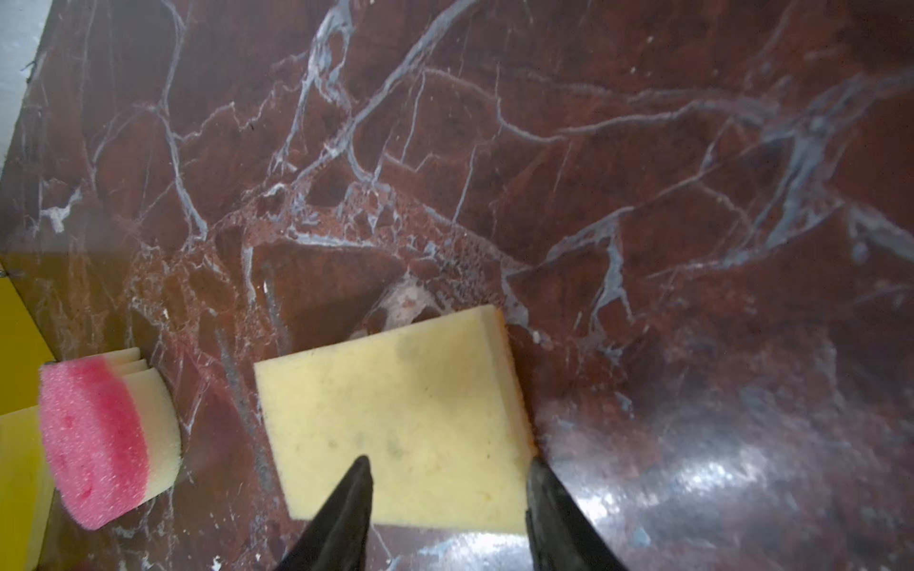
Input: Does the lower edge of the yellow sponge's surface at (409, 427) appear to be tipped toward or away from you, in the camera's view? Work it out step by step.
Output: Normal (right, down, forward): (-0.37, 0.11, -0.92)
Result: Away from me.
